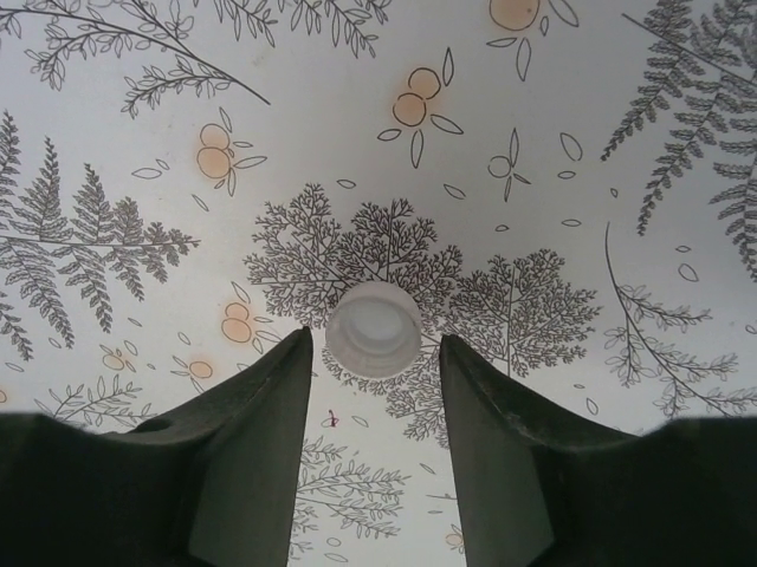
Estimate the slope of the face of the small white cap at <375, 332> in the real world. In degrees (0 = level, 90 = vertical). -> 8°
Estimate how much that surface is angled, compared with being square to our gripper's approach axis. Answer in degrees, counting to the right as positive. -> -3
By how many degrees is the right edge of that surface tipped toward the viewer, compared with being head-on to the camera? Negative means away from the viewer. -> 3
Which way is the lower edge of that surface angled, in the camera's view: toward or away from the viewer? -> Away from the viewer
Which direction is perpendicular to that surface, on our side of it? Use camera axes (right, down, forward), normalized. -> (-0.05, 0.30, -0.95)
